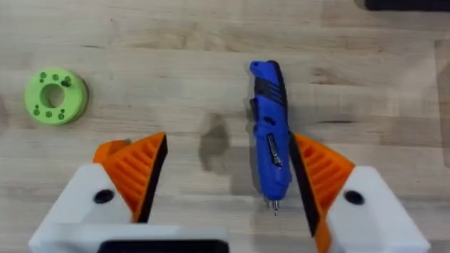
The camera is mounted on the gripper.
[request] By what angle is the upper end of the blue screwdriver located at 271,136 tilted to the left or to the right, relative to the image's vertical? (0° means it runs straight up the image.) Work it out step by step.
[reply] Ends: upper 267,59; lower 276,215
Result: To the left by 3 degrees
